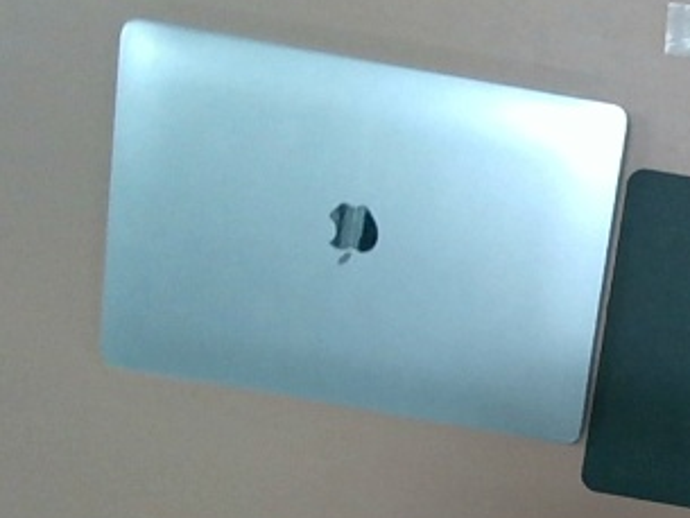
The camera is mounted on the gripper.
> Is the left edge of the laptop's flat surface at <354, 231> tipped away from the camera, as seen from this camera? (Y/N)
Y
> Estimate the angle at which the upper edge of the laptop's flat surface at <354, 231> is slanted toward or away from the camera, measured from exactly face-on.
4 deg toward the camera.
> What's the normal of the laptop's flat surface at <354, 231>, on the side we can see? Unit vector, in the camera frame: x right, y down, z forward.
(-0.41, 0.09, -0.91)
